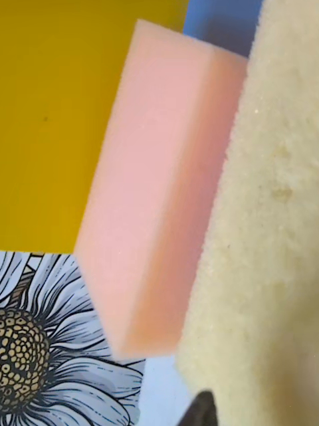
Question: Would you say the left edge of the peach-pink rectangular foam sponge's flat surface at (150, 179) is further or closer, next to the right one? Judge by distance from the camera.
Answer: Further

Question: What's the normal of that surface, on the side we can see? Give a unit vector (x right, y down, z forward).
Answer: [-0.89, -0.11, -0.44]

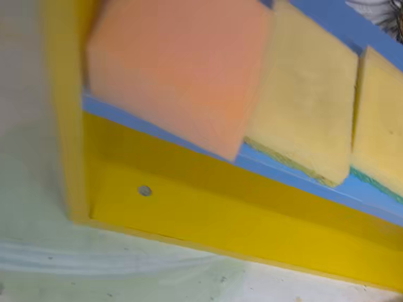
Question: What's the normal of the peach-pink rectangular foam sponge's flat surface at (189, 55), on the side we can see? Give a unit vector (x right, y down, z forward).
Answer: [0.27, -0.53, -0.80]

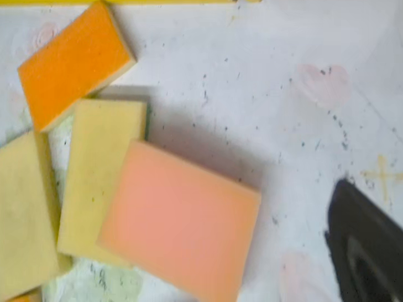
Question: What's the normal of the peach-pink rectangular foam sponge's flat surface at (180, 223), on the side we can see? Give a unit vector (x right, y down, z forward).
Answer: [-0.09, 0.06, -0.99]

